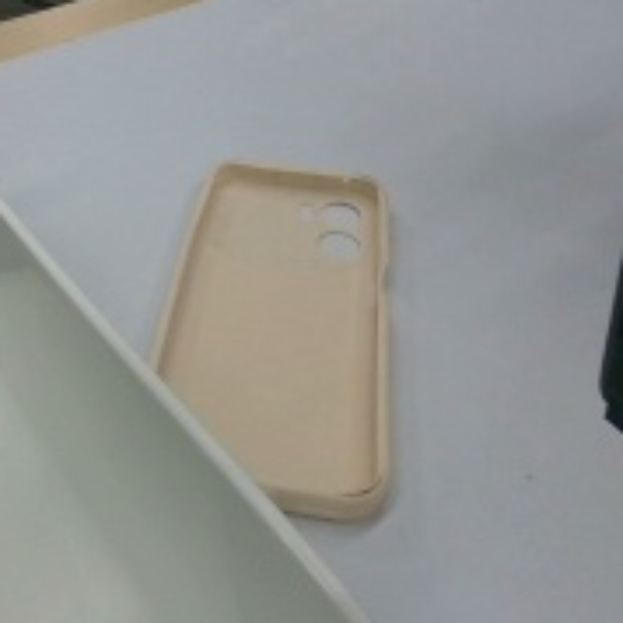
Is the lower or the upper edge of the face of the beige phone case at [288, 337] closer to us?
Lower.

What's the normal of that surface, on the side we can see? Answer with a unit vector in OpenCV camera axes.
[0.12, -0.71, -0.69]

